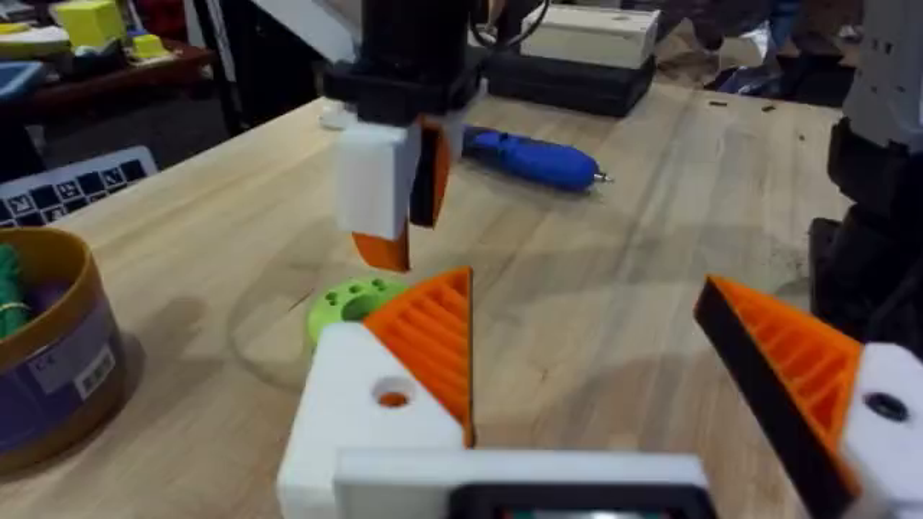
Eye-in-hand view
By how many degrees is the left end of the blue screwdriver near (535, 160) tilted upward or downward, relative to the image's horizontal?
15 deg up

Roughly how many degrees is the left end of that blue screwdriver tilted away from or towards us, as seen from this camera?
27 deg away

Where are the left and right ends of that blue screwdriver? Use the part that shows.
(462, 141) and (609, 181)

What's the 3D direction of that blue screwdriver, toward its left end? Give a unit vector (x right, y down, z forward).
x=-0.79, y=-0.33, z=0.51

